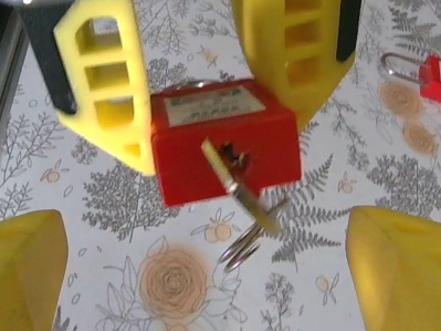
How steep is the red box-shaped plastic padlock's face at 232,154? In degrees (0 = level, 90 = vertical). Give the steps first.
Normal (right, down, forward): x=0.19, y=0.36, z=-0.91
Up: x=0.20, y=-0.49, z=-0.85
Result: 51 degrees
